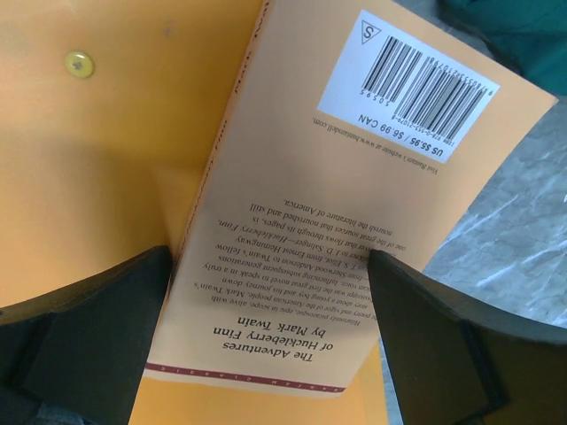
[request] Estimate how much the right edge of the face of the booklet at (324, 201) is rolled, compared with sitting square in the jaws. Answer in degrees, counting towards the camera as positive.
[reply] -11
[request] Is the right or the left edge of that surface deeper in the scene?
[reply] right
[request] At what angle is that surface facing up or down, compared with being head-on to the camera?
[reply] down by 28°
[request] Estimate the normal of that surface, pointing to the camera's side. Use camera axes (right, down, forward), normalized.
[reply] x=0.18, y=0.47, z=-0.86
